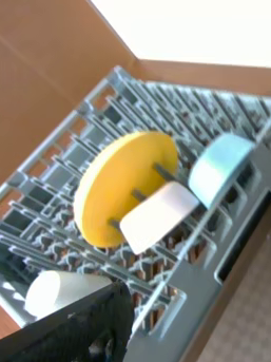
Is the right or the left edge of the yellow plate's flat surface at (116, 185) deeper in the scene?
right
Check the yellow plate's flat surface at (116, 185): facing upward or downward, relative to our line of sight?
down
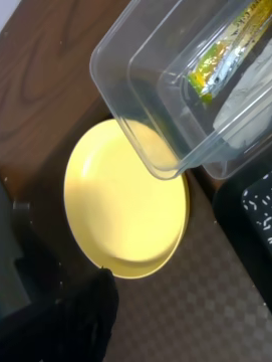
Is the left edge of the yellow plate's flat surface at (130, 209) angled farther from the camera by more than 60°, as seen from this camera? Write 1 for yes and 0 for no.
0
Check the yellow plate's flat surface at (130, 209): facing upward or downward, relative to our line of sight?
down
